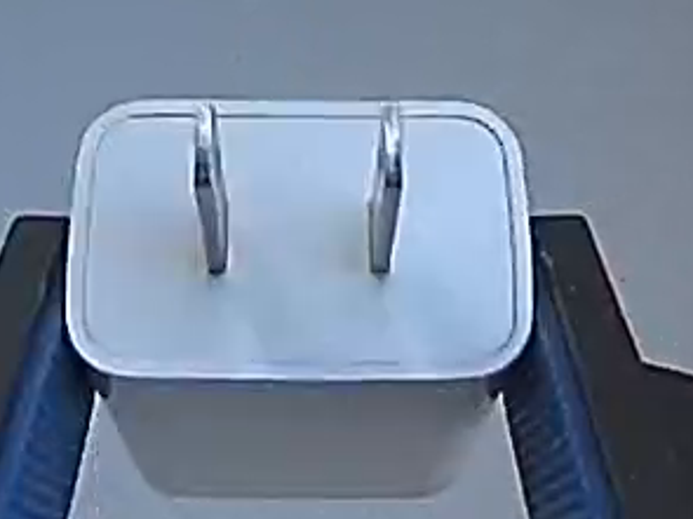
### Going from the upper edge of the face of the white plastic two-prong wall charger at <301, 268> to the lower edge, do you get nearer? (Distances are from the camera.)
Yes

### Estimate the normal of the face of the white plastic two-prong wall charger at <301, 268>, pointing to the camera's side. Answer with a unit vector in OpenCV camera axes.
[0.01, -0.33, -0.95]

